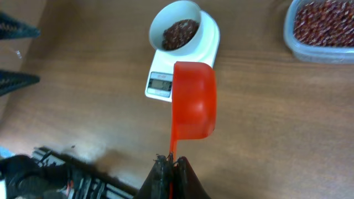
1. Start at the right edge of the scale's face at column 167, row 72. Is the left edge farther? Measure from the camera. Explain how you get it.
Normal (right, down, forward): (-0.46, -0.13, -0.88)
Result: yes
